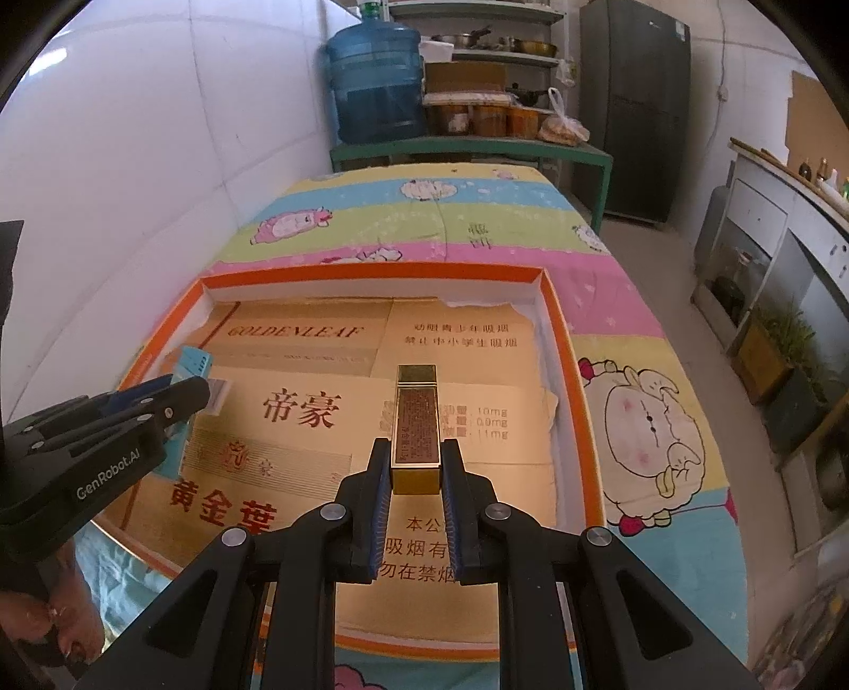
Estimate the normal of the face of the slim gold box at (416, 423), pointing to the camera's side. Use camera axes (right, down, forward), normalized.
[-0.03, -0.78, -0.63]
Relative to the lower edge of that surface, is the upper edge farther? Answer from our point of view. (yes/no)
yes
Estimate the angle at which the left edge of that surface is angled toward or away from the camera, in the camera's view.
3 degrees away from the camera
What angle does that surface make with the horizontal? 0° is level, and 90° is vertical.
5 degrees
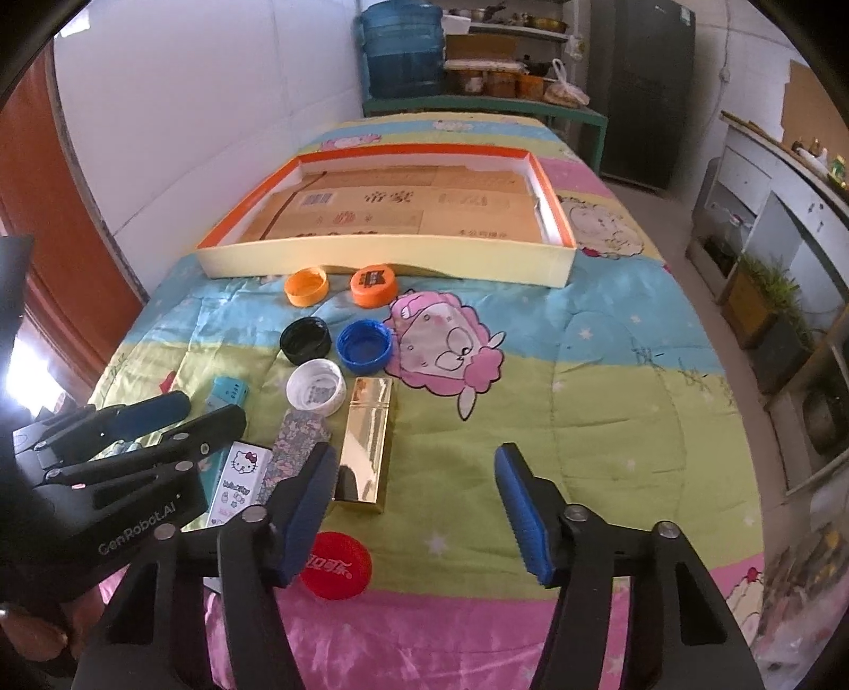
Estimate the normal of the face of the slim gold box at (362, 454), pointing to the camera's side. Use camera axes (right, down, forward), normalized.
[0.04, -0.64, -0.77]
